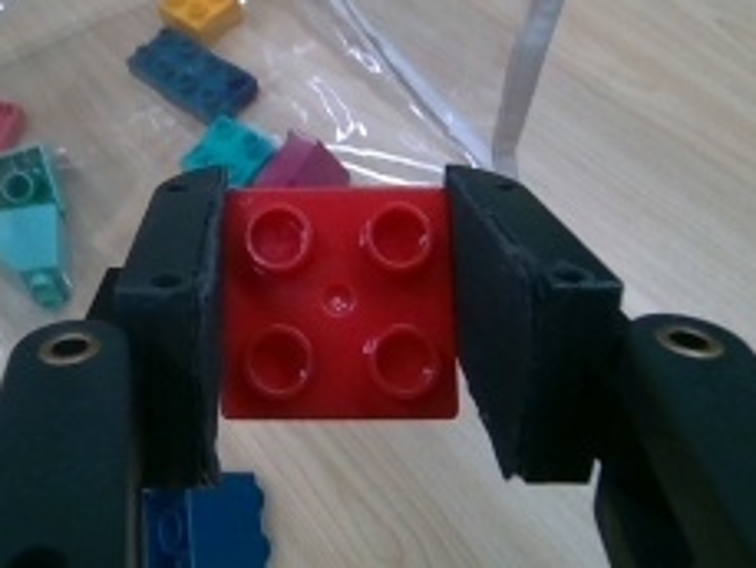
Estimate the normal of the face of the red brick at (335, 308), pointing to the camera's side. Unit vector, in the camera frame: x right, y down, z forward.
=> [0.12, -0.05, -0.99]
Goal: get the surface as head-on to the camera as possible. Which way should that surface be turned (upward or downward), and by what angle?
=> turn it down by 1°
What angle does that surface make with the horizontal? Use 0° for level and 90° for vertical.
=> 21°
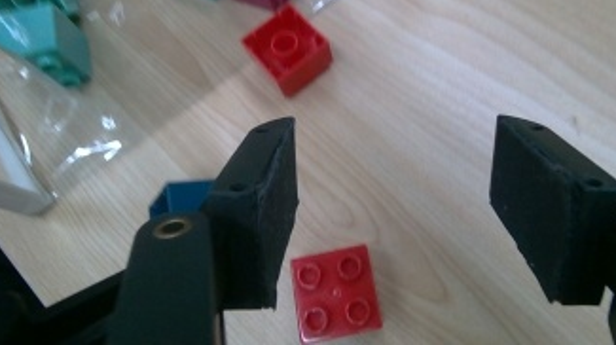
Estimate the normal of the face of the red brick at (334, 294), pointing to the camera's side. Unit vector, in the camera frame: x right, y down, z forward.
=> [-0.16, -0.24, -0.96]
